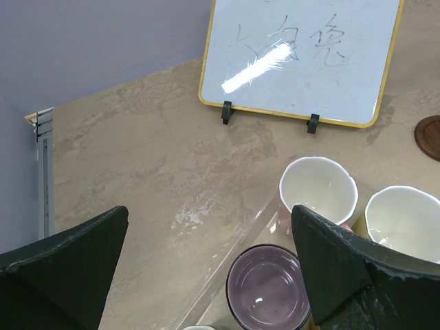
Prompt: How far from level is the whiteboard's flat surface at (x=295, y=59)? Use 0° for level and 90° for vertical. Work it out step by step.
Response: Normal (right, down, forward): (-0.26, 0.06, -0.96)
Up: (-0.14, -0.49, -0.86)
Result: 33 degrees

